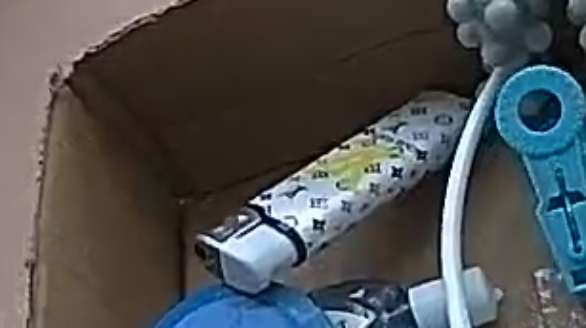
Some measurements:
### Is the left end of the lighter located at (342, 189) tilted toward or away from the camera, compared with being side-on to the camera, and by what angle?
toward the camera by 33 degrees

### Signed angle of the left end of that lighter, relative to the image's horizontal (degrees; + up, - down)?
-34

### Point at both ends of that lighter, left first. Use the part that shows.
(216, 275) and (468, 102)

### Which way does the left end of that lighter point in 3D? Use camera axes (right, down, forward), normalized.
(-0.71, 0.47, -0.52)

